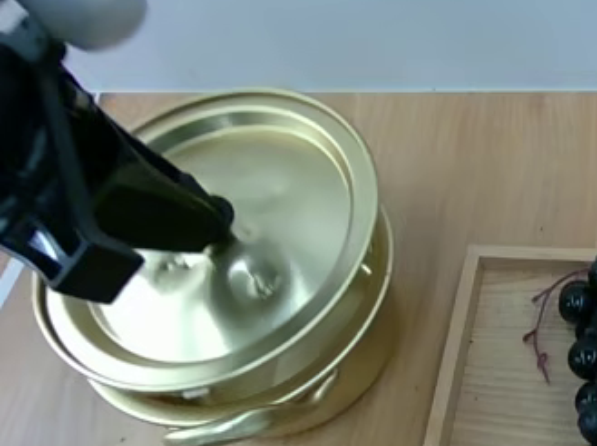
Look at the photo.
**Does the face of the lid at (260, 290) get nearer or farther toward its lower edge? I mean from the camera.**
Nearer.

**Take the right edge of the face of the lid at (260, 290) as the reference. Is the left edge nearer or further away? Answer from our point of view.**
Further away.

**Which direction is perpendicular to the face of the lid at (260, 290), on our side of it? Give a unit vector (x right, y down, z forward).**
[-0.39, -0.56, -0.73]

